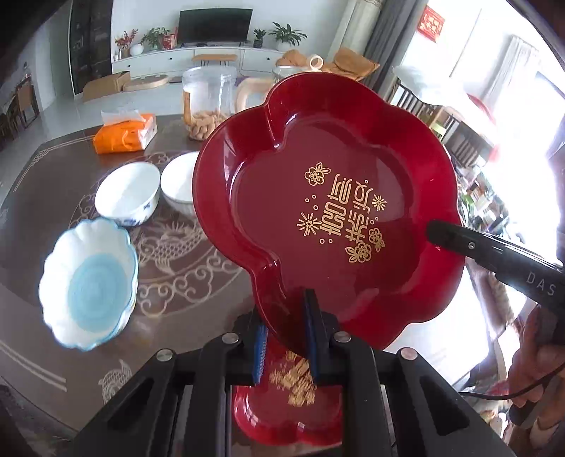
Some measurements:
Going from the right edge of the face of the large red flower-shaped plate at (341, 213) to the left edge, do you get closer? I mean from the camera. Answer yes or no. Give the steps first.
Normal (right, down, forward): [0.19, -0.18, -0.97]
Result: yes
